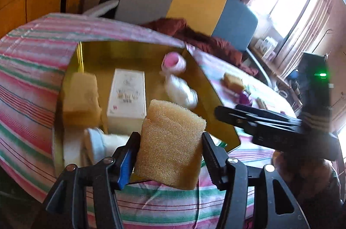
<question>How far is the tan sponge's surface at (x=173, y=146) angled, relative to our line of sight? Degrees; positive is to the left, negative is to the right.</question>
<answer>-15</answer>
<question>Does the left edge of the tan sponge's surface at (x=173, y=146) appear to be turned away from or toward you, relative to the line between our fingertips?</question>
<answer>toward</answer>
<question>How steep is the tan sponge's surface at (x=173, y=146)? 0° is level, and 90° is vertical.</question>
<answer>14°</answer>
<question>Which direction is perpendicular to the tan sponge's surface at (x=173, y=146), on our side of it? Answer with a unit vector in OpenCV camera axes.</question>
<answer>(0.25, -0.34, -0.90)</answer>
